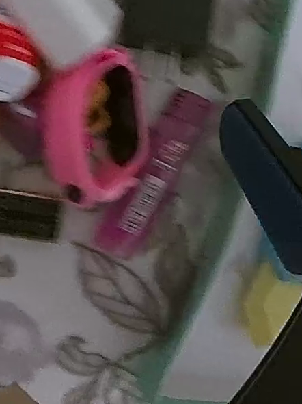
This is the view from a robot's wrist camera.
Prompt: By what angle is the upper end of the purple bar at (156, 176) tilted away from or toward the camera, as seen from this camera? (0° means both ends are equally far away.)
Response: away by 5 degrees

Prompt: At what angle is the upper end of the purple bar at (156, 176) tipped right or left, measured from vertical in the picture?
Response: right by 28 degrees

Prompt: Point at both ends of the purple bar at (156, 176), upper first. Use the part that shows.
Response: (196, 93) and (110, 255)

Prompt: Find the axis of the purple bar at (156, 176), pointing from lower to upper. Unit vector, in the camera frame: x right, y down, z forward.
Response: x=0.45, y=-0.89, z=0.02

